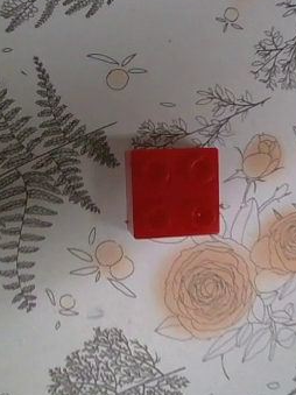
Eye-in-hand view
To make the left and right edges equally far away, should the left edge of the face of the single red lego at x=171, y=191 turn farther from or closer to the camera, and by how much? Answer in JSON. {"turn": "farther", "degrees": 7}
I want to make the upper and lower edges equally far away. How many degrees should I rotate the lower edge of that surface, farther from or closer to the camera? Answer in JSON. {"turn": "closer", "degrees": 6}
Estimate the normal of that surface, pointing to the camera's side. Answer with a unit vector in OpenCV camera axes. x=0.07, y=0.12, z=-0.99
